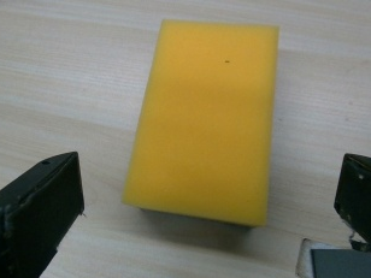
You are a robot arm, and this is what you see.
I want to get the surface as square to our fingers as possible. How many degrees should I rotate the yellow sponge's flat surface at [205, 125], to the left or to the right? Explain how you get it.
Normal (right, down, forward): x=-0.11, y=-0.30, z=-0.95
Fingers: x=-0.01, y=-0.29, z=0.96
Result: turn it to the right by 9 degrees

